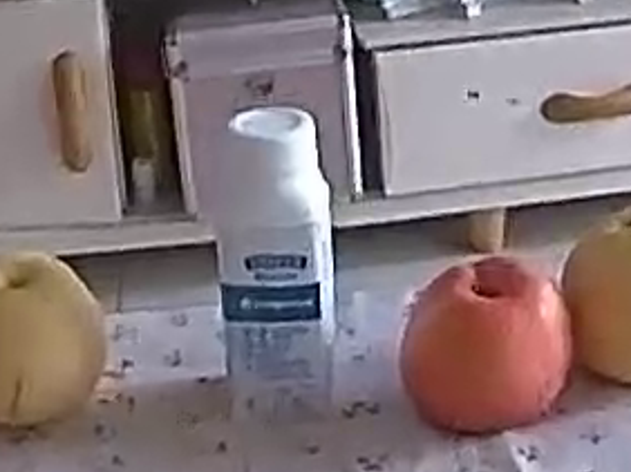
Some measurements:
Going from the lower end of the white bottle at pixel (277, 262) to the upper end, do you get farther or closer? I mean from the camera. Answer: closer
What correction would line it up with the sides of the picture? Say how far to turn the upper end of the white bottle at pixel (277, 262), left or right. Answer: turn it right by 3 degrees
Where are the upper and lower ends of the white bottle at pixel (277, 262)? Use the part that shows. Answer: (268, 108) and (285, 417)
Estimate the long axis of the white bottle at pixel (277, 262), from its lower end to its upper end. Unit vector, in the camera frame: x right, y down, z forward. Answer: (-0.05, -0.95, -0.31)
